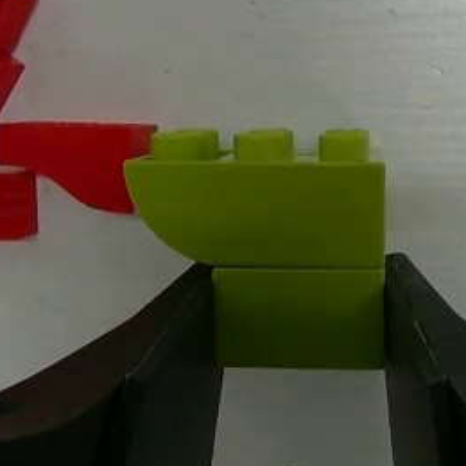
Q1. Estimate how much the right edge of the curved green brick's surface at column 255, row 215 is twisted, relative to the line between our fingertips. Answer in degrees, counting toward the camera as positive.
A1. 5

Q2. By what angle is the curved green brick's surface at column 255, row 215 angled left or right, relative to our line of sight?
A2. left by 11°

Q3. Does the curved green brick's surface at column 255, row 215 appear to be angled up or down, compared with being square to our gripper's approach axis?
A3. up

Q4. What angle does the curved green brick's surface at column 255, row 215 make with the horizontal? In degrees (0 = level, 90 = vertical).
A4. 8°

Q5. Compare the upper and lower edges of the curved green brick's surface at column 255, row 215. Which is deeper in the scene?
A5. the lower edge

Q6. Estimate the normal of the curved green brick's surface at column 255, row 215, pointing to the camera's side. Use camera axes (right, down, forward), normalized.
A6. (-0.21, 0.31, -0.93)

